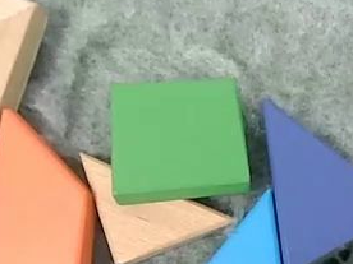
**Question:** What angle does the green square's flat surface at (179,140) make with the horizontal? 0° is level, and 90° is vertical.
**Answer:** 7 deg

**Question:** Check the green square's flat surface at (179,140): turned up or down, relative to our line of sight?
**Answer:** Up

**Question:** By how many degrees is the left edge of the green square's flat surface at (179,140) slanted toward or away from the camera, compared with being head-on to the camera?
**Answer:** 9 deg away from the camera

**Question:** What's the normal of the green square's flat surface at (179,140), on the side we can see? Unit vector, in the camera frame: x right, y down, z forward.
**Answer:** x=-0.15, y=-0.41, z=-0.90

